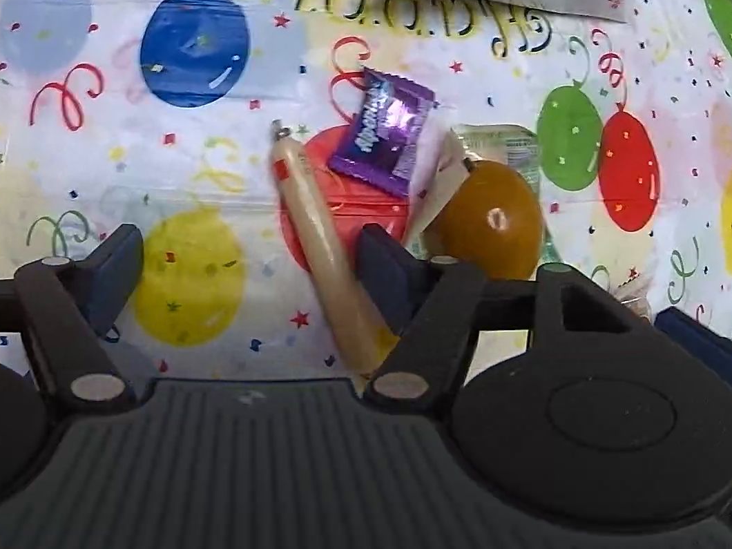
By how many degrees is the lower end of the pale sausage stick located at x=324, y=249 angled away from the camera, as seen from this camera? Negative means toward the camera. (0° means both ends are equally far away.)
5
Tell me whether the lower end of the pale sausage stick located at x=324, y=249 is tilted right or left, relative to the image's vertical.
Right
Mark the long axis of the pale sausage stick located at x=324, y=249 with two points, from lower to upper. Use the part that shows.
x=372, y=375 and x=274, y=122
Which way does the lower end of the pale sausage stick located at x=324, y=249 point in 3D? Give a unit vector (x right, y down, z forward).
[0.36, 0.92, 0.15]
